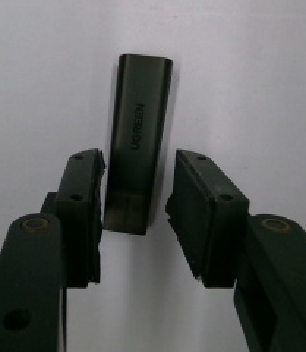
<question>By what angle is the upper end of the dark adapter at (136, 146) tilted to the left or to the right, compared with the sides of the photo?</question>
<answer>right by 7 degrees</answer>
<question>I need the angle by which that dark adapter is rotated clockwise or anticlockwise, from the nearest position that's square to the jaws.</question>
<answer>clockwise by 6 degrees</answer>
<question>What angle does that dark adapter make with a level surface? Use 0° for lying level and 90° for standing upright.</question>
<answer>4 degrees</answer>
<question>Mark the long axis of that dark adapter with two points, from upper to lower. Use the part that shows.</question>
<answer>(147, 55) and (125, 233)</answer>
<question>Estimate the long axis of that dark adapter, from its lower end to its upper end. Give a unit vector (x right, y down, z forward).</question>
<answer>[0.13, -0.98, -0.15]</answer>
